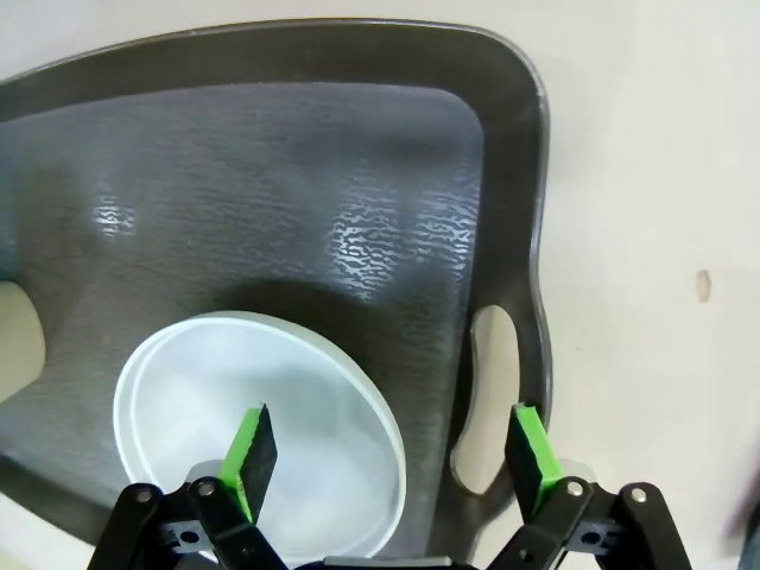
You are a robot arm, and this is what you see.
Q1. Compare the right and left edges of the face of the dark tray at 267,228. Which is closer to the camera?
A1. right

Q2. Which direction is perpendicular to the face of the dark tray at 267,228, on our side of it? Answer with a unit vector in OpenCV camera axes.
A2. x=-0.10, y=0.18, z=-0.98

